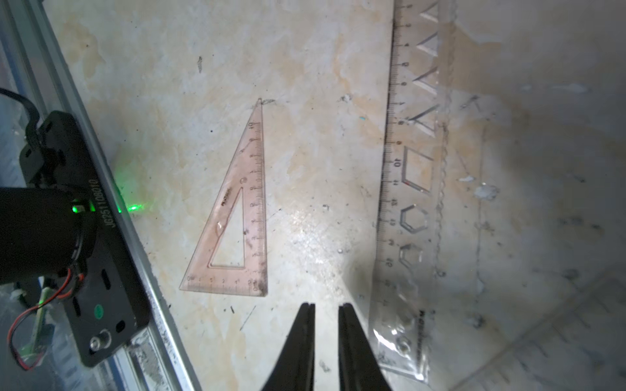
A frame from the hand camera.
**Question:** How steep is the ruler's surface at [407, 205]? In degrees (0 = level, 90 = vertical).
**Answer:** 0 degrees.

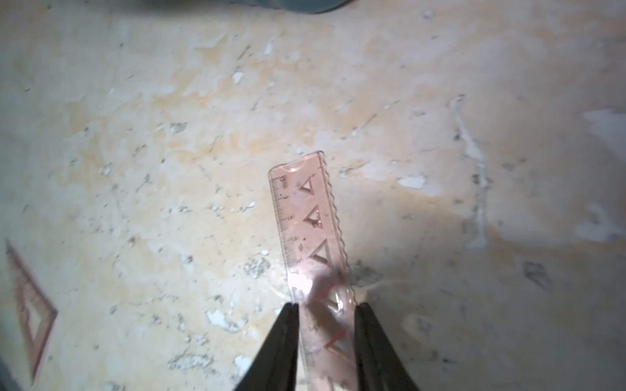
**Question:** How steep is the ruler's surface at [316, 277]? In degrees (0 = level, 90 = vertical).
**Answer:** 1 degree.

